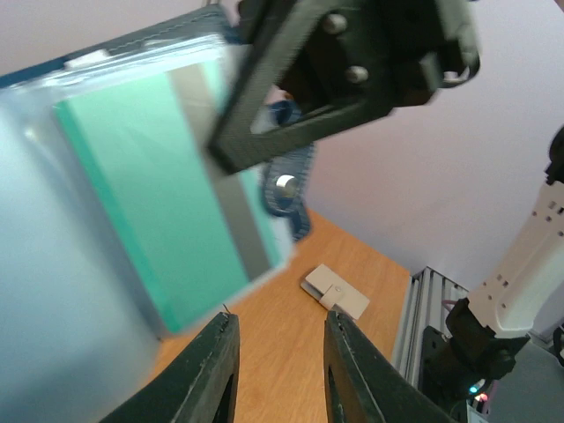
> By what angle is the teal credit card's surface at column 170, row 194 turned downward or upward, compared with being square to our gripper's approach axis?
upward by 18 degrees
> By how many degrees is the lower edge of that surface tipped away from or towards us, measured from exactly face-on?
away from us by 5 degrees
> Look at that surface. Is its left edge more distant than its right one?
no
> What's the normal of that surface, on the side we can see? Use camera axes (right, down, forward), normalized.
[0.60, 0.12, -0.79]
